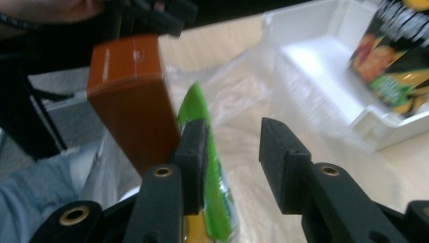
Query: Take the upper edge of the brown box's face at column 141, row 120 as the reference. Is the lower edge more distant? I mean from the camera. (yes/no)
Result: yes
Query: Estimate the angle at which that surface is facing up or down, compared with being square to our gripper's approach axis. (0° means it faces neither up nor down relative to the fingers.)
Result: down by 30°
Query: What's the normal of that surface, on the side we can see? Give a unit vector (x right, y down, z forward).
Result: x=0.24, y=0.72, z=-0.65
